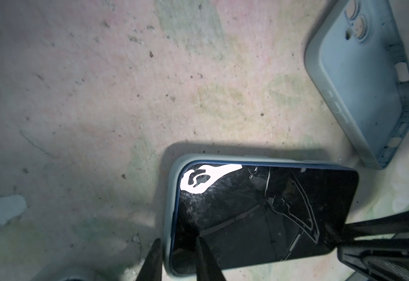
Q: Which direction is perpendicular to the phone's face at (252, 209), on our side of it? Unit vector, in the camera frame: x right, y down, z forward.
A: x=0.39, y=0.13, z=-0.91
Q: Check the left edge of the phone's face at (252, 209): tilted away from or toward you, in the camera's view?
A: toward
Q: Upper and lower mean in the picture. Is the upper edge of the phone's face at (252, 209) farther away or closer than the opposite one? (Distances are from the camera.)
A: closer
